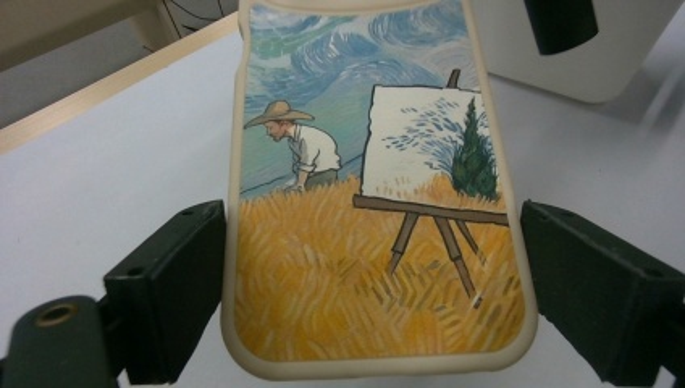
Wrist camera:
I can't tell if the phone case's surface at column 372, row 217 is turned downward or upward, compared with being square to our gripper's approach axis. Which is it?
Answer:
upward
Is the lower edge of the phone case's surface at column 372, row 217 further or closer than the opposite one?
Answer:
closer
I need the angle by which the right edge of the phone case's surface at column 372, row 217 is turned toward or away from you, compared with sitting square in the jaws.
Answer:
1 deg toward me
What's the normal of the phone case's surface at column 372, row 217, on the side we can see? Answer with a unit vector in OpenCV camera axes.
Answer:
x=-0.01, y=-0.38, z=-0.92
